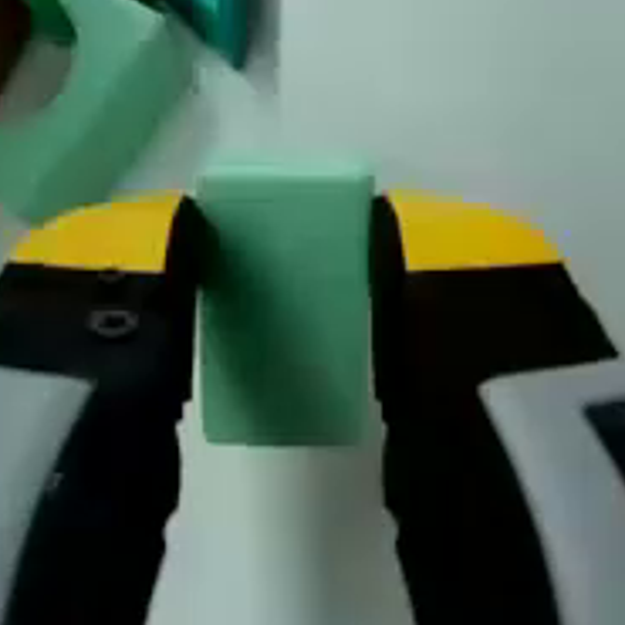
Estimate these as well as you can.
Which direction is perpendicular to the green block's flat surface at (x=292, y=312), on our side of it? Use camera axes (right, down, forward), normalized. [-0.03, 0.31, -0.95]
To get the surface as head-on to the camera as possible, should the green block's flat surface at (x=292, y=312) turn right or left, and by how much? Turn it right by 4°
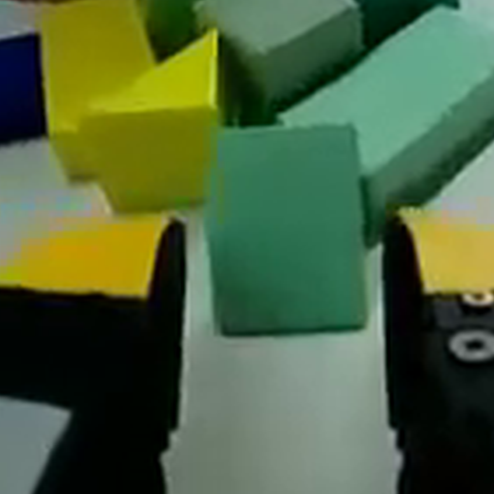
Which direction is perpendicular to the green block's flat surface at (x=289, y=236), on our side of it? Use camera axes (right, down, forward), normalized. [-0.05, 0.05, -1.00]
